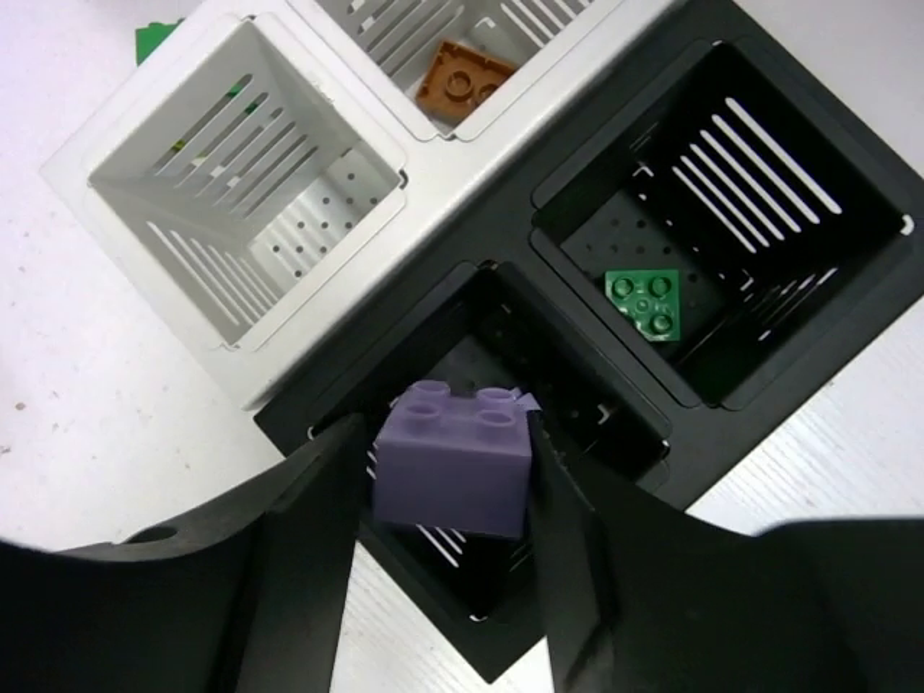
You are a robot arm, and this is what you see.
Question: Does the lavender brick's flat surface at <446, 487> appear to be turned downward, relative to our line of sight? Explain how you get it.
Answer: Normal (right, down, forward): (-0.10, 0.24, -0.97)
Result: Yes.

